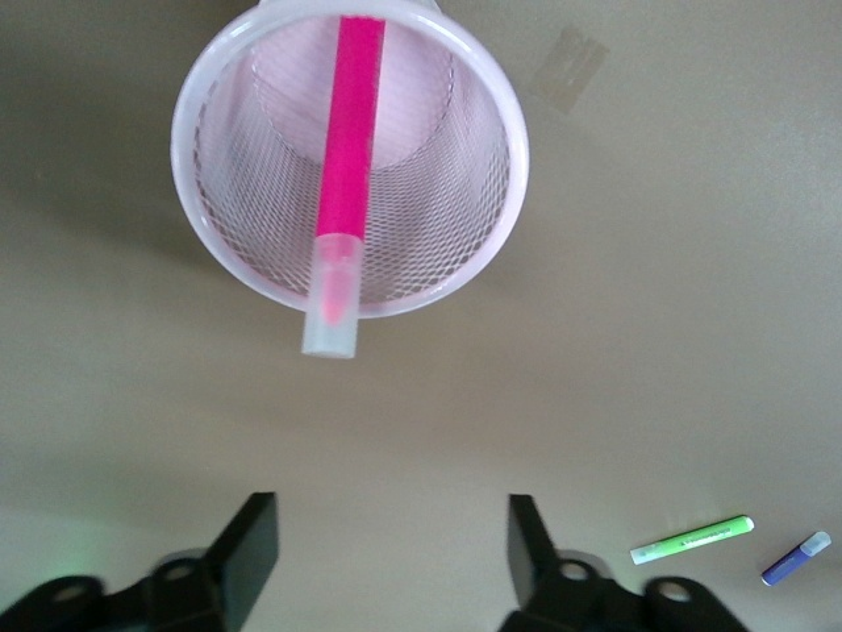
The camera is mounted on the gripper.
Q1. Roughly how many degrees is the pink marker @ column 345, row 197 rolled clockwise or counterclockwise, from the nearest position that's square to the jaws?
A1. clockwise by 6 degrees

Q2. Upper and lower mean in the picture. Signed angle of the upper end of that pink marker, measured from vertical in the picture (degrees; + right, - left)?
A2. 6

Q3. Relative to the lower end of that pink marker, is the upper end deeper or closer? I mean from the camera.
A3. deeper

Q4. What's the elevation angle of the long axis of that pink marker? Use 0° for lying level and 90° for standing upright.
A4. 47 degrees

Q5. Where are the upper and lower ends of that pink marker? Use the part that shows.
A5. column 364, row 17 and column 328, row 356

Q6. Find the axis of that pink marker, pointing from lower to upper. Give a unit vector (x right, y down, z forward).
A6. x=0.09, y=-0.99, z=0.10

